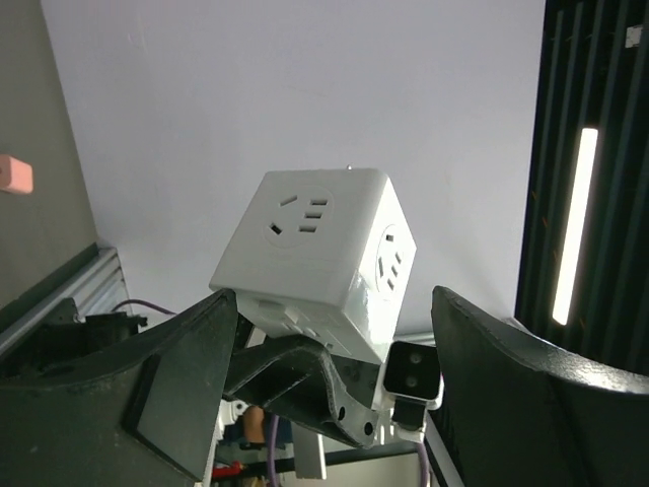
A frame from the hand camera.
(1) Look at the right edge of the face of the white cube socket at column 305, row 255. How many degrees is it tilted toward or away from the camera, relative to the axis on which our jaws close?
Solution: 20 degrees toward
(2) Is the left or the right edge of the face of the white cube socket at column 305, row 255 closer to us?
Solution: right
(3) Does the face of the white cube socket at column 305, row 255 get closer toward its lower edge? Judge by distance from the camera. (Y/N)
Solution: Y
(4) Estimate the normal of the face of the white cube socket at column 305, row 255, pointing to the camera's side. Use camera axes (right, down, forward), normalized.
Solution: x=-0.37, y=-0.54, z=-0.76
